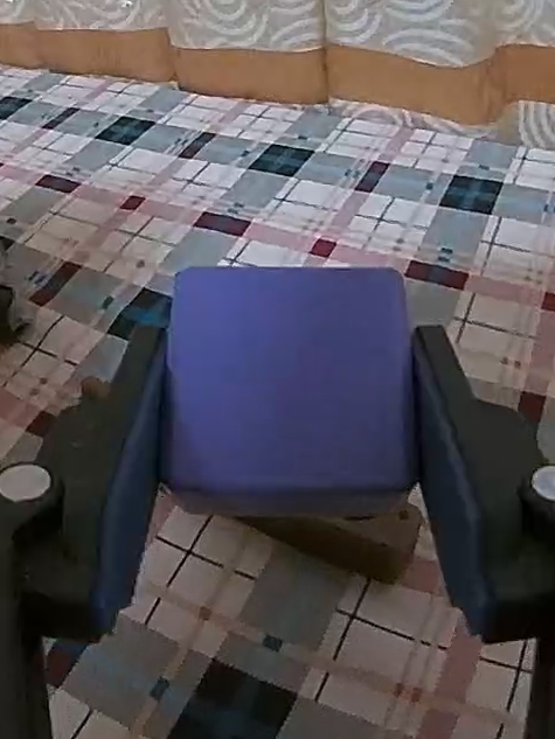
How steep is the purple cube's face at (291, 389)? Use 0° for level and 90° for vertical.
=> 21°
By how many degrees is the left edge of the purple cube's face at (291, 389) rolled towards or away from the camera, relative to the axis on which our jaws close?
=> away by 1°
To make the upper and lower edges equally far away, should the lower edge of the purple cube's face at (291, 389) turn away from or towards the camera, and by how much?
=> turn it away from the camera by 19°
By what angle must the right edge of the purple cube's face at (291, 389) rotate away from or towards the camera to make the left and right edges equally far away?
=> 0°
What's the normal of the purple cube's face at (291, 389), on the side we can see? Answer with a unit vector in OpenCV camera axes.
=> x=-0.02, y=-0.36, z=-0.93
